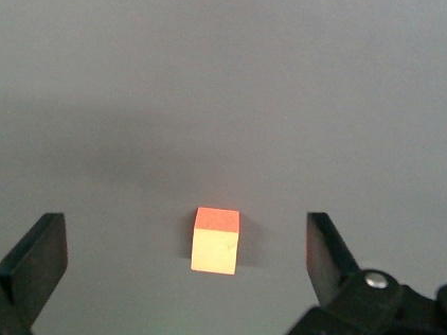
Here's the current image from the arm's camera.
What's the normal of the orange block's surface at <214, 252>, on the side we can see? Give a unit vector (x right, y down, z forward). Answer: [-0.03, 0.35, -0.94]
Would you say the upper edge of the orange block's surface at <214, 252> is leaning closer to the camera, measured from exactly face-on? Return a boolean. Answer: True
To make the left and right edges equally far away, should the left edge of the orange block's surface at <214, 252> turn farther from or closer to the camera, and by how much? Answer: Turn it closer to the camera by 3 degrees.
